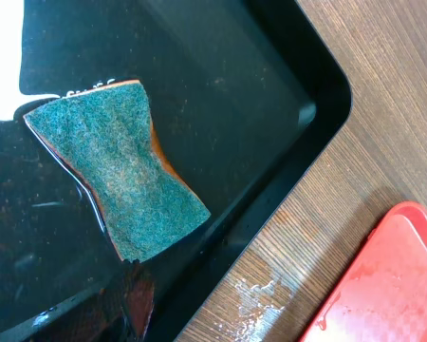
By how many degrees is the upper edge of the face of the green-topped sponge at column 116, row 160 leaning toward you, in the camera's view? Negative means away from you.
2
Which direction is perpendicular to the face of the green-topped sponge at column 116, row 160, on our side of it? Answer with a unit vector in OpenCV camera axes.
[0.30, 0.06, -0.95]
